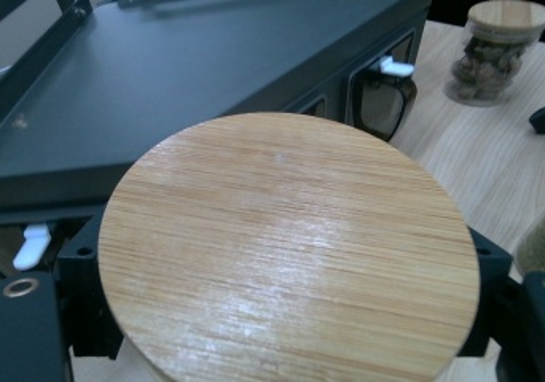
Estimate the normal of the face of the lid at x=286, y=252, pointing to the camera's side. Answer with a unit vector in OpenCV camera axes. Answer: x=0.06, y=-0.61, z=-0.79
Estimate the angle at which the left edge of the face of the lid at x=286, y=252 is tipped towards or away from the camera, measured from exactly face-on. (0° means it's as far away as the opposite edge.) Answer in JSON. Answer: {"direction": "towards", "degrees": 6}
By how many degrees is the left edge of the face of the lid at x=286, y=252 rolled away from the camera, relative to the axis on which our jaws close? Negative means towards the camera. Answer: 2
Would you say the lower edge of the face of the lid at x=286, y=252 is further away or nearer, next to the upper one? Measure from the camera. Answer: Nearer.
